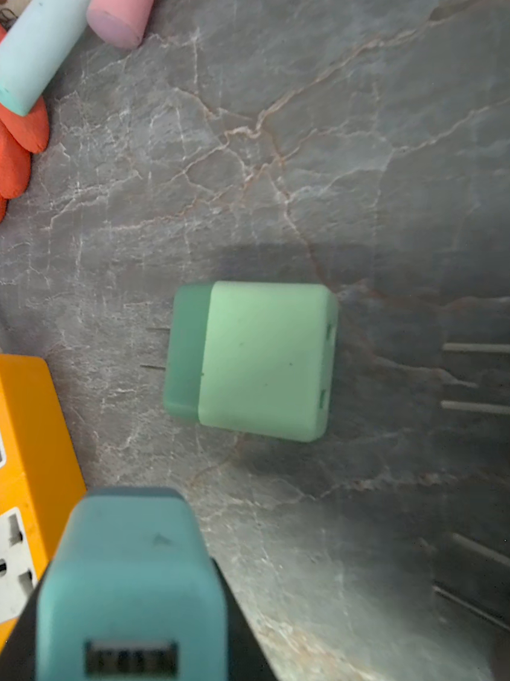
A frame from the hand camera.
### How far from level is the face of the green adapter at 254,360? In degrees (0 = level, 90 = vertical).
3 degrees

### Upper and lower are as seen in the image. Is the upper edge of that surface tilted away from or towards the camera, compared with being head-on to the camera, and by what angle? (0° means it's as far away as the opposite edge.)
Away by 5 degrees

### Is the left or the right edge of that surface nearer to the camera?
Right

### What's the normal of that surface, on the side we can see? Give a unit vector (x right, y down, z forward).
[-0.25, -0.12, -0.96]

